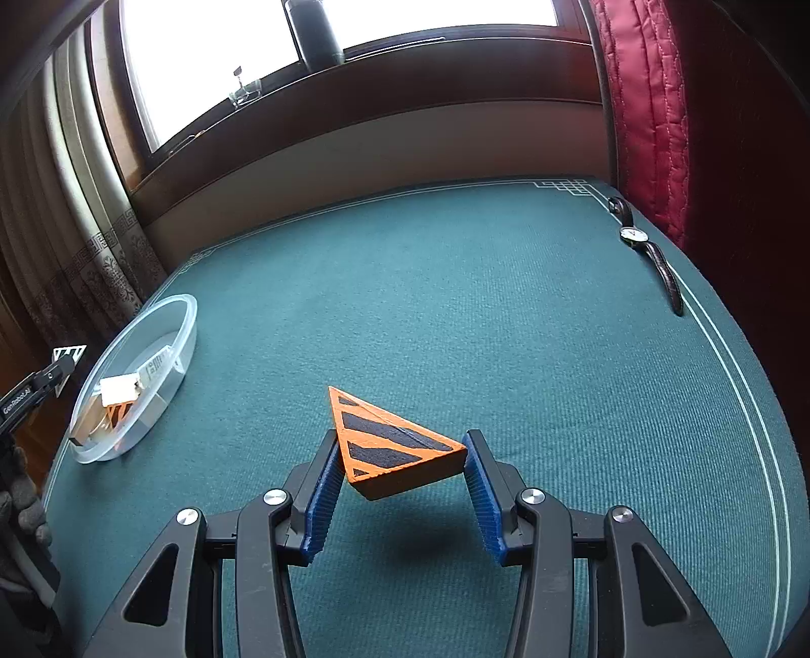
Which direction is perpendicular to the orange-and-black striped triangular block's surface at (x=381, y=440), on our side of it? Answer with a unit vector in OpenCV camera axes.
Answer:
[-0.09, -0.73, -0.67]
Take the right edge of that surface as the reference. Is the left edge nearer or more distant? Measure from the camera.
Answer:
More distant
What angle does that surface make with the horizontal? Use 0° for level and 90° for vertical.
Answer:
8°
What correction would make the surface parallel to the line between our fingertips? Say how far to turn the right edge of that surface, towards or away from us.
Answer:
Turn it away from us by 5°
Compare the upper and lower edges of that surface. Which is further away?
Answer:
Upper
